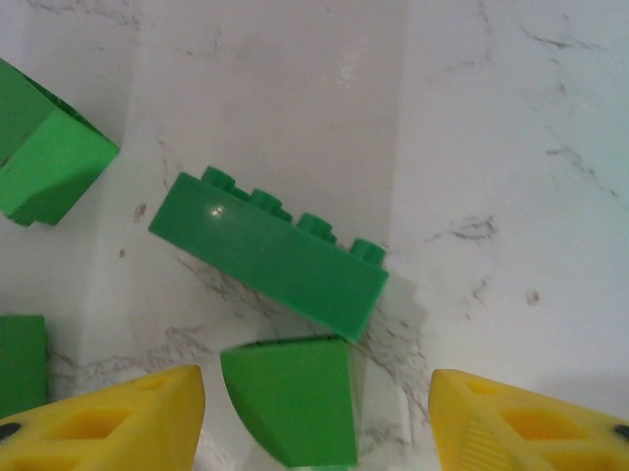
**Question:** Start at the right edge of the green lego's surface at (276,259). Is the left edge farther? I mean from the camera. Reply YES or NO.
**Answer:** YES

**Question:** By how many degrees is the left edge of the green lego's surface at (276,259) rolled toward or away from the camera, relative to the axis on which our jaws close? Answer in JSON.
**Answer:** {"direction": "away", "degrees": 7}

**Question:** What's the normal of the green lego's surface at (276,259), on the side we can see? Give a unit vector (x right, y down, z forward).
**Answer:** (-0.14, -0.20, -0.97)

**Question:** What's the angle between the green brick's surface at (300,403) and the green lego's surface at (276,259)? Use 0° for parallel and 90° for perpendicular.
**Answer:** 3 degrees.

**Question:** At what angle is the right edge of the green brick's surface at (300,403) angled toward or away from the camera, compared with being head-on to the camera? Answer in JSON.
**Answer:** {"direction": "toward", "degrees": 11}

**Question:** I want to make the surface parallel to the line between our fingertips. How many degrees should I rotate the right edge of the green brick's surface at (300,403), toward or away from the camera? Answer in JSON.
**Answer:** {"turn": "away", "degrees": 8}

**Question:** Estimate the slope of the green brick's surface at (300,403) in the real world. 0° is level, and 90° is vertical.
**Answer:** 2 degrees.

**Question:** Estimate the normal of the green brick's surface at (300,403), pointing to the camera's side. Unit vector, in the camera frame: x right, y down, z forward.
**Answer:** (-0.16, -0.16, -0.97)

